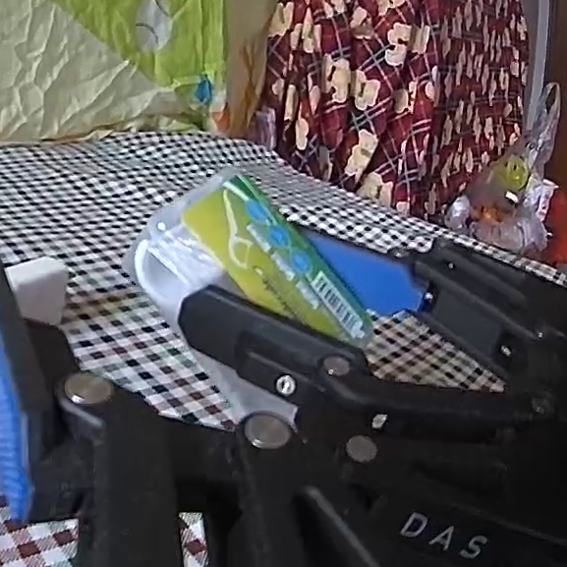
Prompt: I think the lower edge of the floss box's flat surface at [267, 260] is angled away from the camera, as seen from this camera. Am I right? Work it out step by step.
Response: Normal (right, down, forward): [0.62, -0.52, -0.58]
Result: No.

